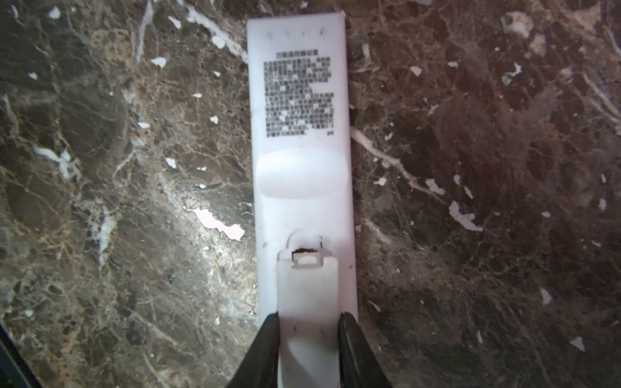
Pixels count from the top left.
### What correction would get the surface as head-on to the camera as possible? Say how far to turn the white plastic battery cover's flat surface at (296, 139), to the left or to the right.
turn it 4 deg to the right

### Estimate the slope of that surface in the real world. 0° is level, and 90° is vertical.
1 deg

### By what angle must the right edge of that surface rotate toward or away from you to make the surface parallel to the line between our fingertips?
turn it 2 deg away from me

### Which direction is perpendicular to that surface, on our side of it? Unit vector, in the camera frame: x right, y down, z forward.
(-0.01, -0.05, -1.00)

